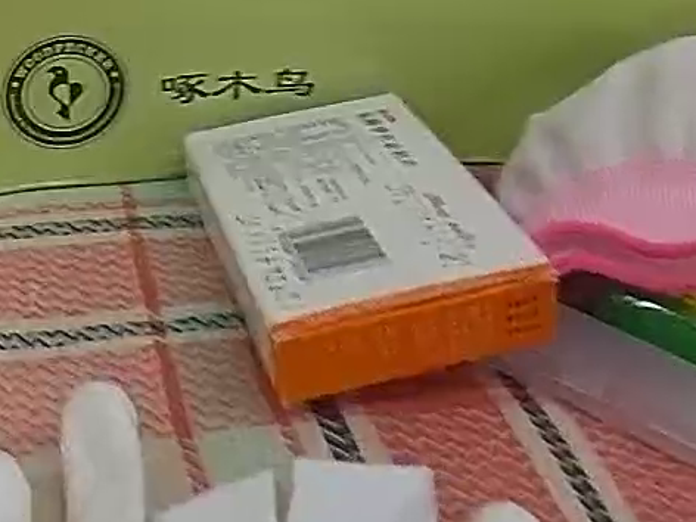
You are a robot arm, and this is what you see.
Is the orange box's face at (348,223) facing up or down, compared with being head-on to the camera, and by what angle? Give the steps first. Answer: Normal (right, down, forward): x=-0.07, y=-0.83, z=-0.55
Result: Up by 58 degrees.
